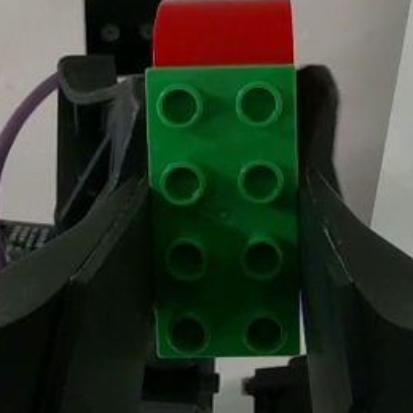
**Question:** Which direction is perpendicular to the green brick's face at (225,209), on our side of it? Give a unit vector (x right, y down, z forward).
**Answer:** (-0.11, 0.18, -0.98)

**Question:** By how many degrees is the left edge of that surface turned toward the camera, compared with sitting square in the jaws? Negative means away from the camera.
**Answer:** -2

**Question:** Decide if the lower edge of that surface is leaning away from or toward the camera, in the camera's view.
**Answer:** Away from the camera.

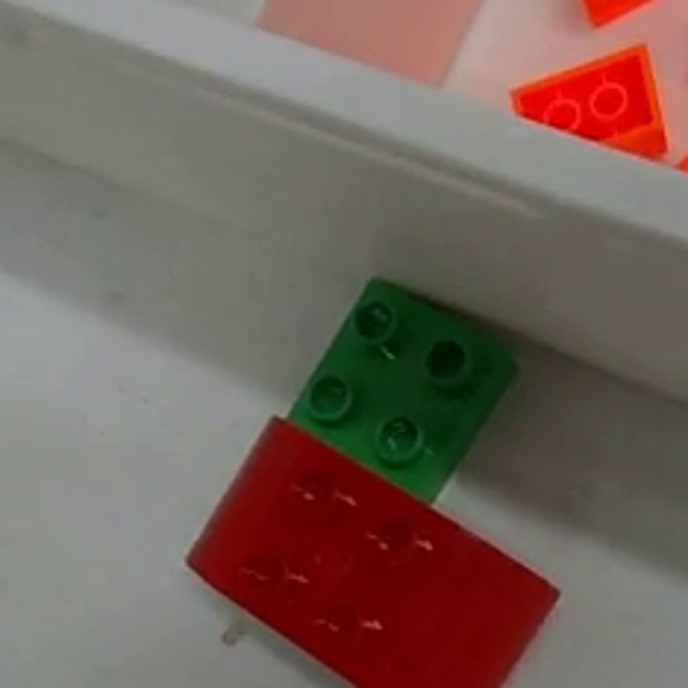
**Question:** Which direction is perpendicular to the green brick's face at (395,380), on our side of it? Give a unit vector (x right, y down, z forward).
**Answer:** (-0.27, -0.29, -0.92)

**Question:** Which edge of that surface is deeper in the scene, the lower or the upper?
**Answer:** The upper edge.

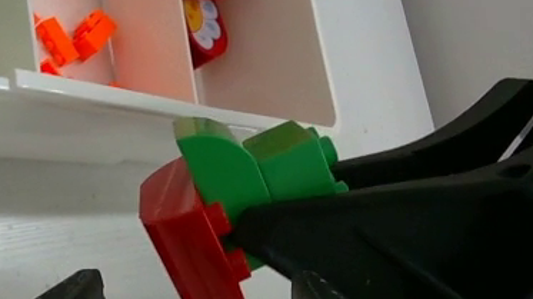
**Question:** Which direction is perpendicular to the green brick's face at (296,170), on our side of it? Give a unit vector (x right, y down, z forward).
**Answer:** (0.09, 0.09, -0.99)

